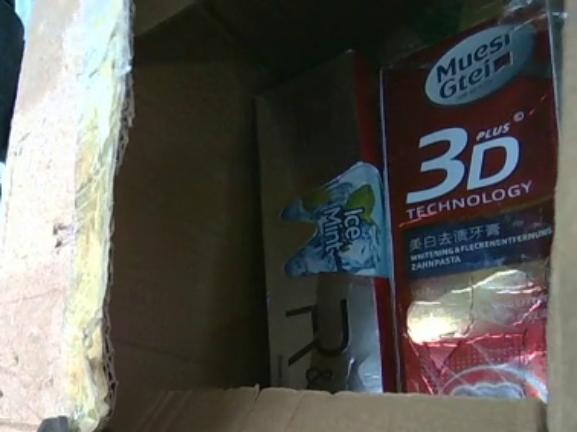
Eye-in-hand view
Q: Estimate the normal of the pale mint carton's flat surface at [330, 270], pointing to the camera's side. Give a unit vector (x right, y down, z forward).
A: [-0.43, -0.31, -0.85]
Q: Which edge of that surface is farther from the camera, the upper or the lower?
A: the upper edge
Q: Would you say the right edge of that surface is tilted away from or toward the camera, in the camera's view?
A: toward the camera
